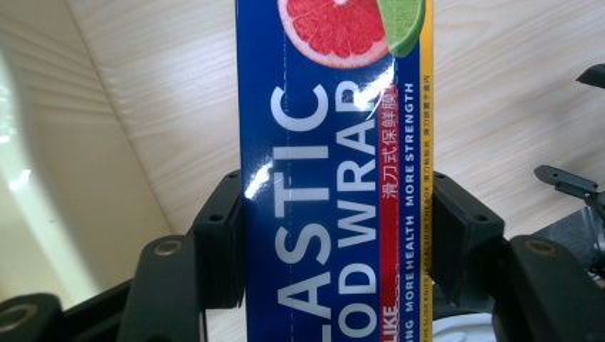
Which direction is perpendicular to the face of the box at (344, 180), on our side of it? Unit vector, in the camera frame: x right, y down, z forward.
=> [0.02, 0.05, -1.00]
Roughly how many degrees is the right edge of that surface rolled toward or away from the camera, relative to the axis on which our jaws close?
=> Away by 1 degree.
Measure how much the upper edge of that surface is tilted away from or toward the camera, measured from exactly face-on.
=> Toward by 5 degrees.
